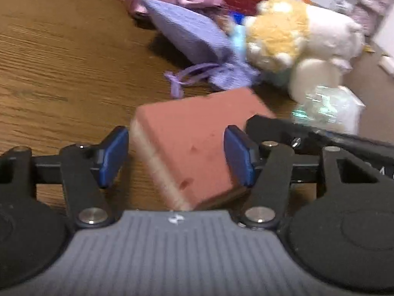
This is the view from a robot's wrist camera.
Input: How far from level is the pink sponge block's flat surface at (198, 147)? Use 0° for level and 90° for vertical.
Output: 10 degrees
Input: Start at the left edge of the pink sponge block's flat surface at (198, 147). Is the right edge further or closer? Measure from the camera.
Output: further
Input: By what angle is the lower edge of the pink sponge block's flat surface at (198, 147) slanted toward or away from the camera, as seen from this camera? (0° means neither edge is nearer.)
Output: 32 degrees toward the camera
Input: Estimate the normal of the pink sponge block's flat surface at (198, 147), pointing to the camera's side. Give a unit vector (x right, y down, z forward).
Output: (0.28, -0.50, -0.82)
